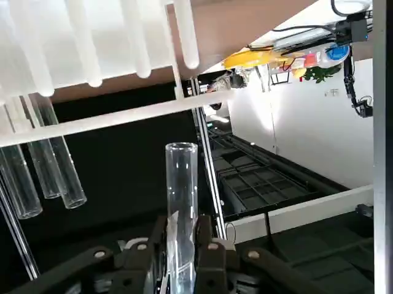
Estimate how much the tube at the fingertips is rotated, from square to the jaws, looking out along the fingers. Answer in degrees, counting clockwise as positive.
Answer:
2
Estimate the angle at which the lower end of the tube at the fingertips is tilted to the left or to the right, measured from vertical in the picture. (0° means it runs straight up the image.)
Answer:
left by 1 degree
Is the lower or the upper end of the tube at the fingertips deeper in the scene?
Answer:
lower
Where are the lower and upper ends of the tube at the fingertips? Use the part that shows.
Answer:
(179, 293) and (183, 142)
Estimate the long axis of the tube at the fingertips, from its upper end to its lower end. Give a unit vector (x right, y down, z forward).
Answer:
(-0.03, 1.00, 0.09)
